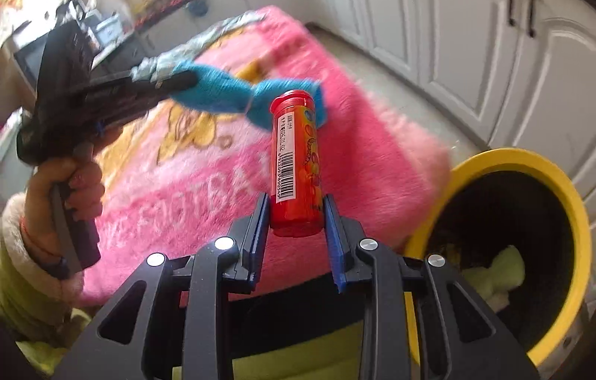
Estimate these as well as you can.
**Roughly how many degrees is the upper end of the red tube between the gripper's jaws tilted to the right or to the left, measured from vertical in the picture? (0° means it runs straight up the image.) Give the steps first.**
Ends: upper column 293, row 90; lower column 298, row 237
Result: 2° left.

